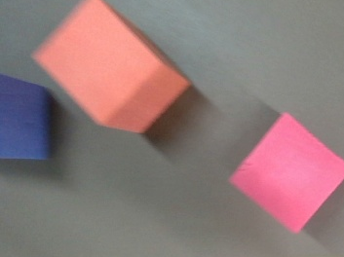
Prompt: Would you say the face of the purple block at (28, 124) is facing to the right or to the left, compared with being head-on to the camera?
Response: To the right.

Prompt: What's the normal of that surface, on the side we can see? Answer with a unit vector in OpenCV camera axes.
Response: [0.93, 0.07, -0.37]

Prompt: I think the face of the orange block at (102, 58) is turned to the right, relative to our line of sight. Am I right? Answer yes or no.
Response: No.

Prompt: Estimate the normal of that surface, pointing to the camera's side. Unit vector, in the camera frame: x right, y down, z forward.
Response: [-0.37, -0.07, -0.93]

